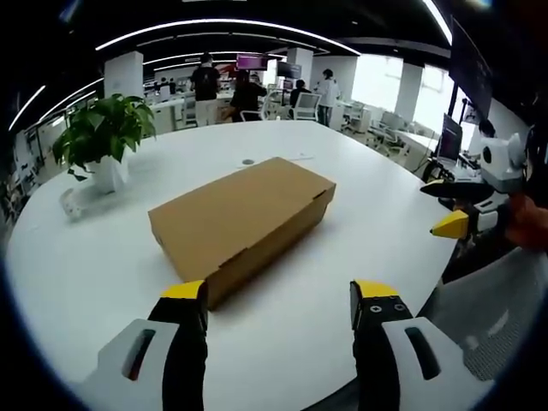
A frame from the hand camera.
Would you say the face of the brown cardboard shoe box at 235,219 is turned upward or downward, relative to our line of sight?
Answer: Up.
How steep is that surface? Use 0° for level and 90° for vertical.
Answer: 0 degrees.
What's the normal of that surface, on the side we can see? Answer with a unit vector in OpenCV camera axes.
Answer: (0.06, -0.78, -0.63)
